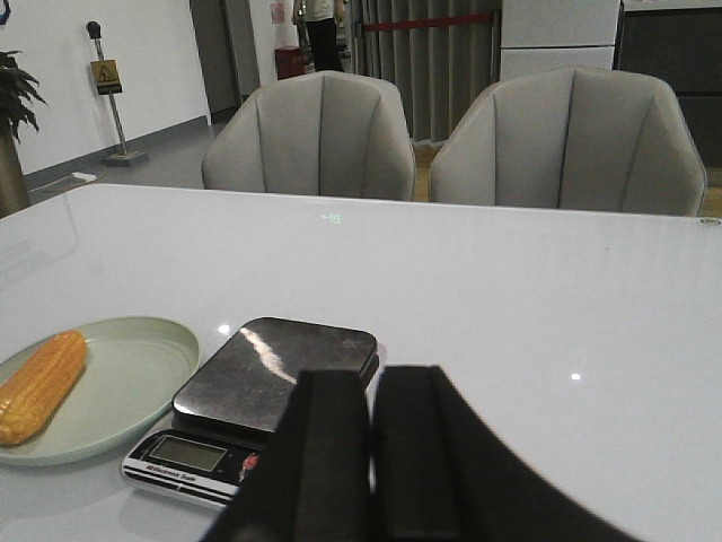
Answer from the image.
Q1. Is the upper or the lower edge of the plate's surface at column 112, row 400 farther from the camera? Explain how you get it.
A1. Normal (right, down, forward): [-0.05, -0.89, -0.44]
Result: Upper.

